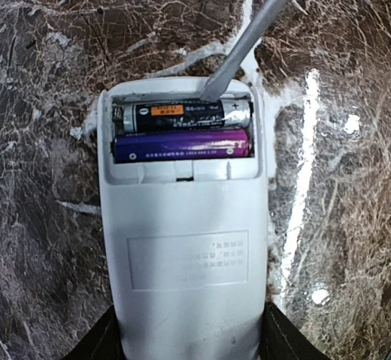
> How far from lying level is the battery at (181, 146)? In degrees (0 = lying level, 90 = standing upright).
10°
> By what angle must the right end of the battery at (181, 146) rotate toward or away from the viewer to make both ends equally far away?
turn it toward the viewer by 3°
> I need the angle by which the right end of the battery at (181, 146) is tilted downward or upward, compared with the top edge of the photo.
up by 3°
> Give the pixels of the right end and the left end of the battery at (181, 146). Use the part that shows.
(249, 143) and (113, 150)
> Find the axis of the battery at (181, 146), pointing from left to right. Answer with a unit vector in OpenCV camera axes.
(0.99, -0.05, 0.10)
